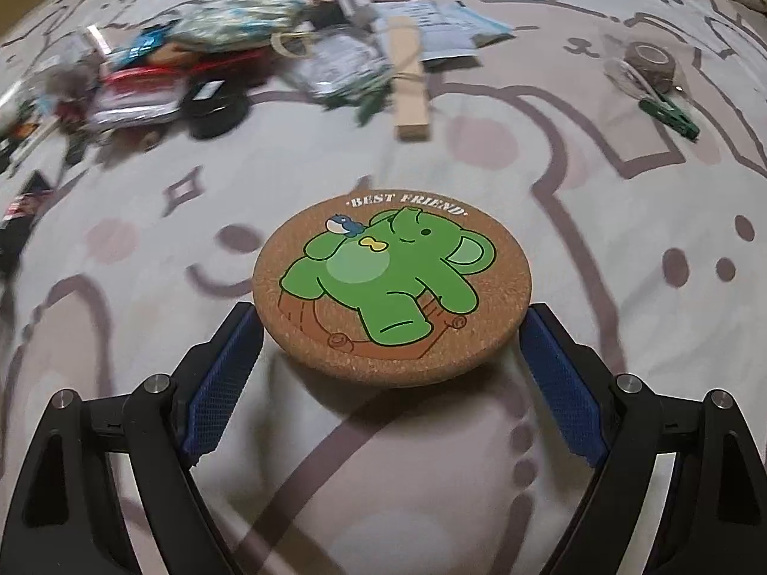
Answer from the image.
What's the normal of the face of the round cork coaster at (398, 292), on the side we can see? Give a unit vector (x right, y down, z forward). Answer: (-0.02, -0.60, -0.80)
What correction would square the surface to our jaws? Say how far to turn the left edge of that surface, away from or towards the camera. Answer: 0 degrees
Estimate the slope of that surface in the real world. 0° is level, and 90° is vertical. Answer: 12 degrees
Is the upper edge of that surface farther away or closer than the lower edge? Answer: farther away
